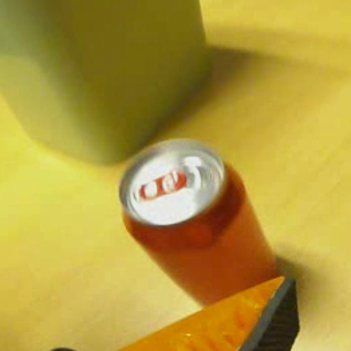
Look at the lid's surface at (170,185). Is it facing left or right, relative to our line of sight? Left
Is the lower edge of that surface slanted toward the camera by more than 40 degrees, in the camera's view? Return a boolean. False
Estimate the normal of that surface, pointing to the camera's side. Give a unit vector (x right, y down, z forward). [-0.37, -0.51, -0.78]
